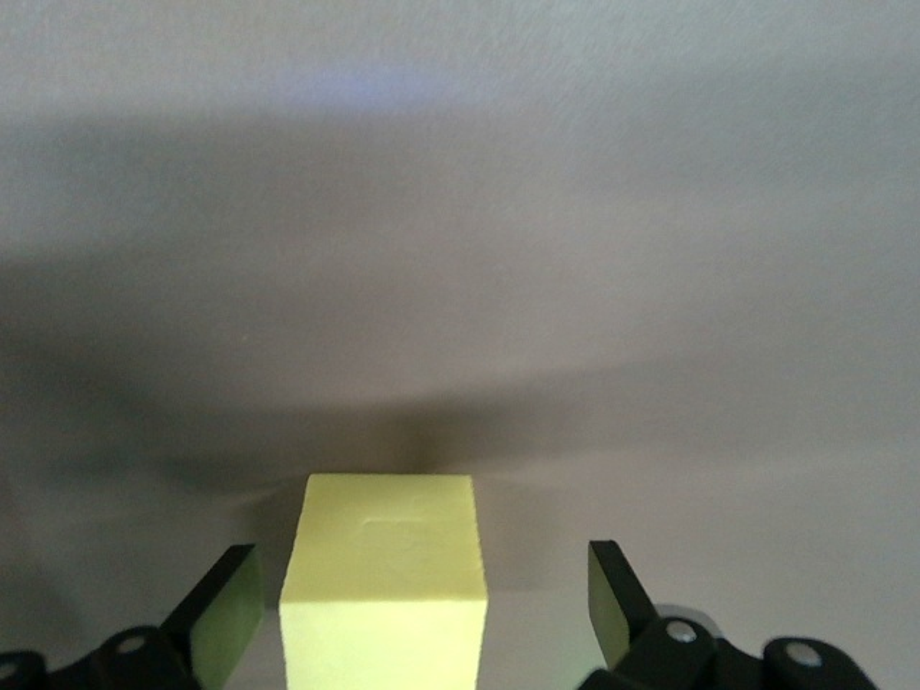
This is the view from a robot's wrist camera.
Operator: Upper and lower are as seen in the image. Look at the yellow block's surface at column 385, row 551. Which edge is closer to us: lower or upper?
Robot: lower
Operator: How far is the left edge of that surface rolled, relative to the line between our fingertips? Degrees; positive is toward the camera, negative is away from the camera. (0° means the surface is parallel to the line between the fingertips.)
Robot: 3
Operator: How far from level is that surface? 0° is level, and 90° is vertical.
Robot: 90°
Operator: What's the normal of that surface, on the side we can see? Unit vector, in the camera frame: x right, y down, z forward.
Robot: (0.04, -0.89, -0.45)
